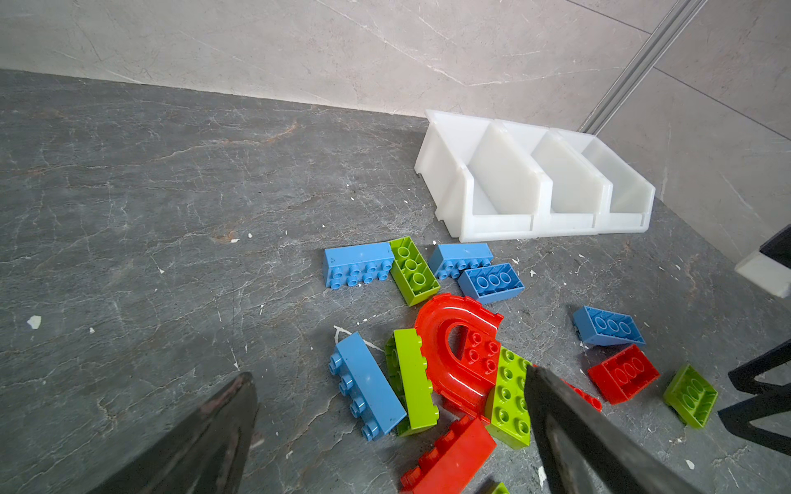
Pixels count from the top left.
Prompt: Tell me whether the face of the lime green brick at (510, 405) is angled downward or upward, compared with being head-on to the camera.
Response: Up.

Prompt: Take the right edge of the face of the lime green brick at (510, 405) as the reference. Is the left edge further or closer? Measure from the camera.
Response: Closer.

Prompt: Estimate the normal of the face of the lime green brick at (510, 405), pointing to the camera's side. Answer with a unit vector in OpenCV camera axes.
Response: x=0.29, y=-0.62, z=-0.73

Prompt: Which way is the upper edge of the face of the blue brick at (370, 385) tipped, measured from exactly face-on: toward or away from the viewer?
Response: Away.

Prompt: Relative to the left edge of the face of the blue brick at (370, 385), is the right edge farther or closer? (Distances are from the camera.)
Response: Farther.

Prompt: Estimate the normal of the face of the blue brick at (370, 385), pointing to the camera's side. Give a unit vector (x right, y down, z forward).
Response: x=0.26, y=-0.62, z=-0.74

